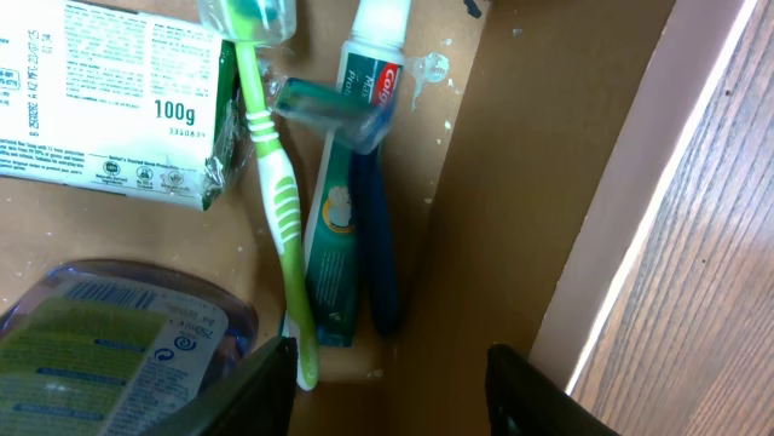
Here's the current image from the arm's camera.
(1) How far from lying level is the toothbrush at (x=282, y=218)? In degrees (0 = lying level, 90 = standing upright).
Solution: 0 deg
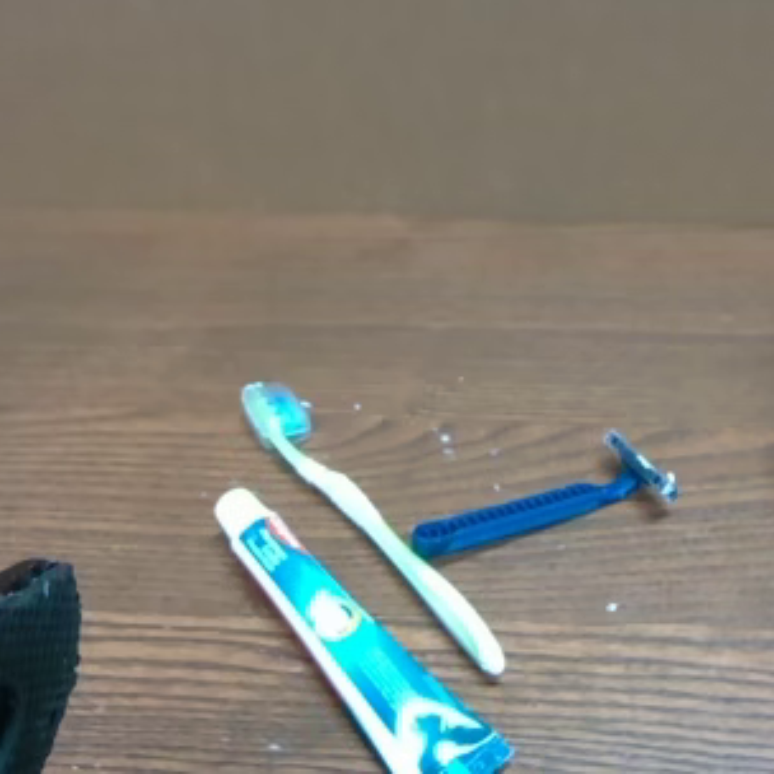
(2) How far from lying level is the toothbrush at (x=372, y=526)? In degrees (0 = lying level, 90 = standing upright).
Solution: 0 deg
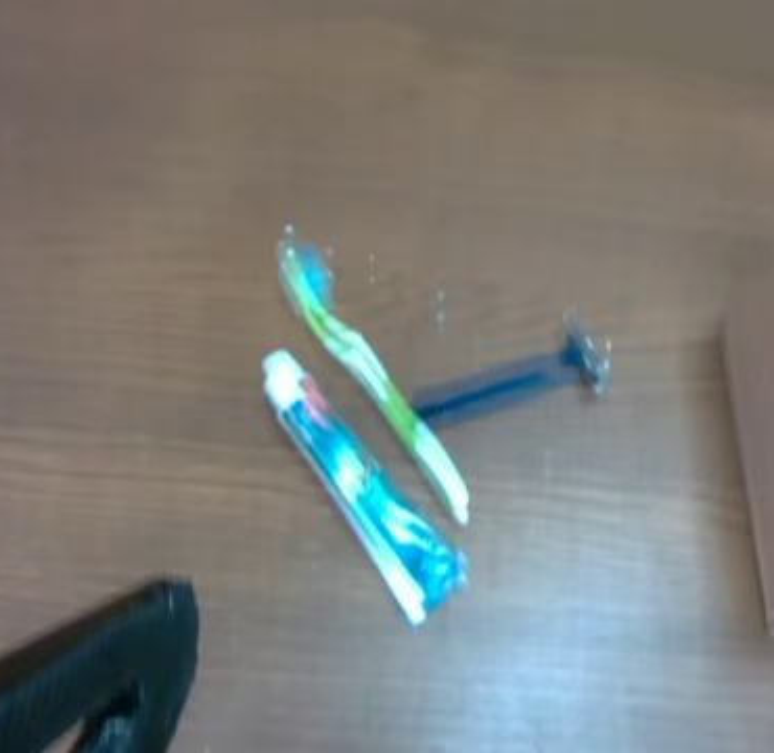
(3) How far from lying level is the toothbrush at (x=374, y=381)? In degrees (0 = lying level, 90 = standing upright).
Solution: 2 deg
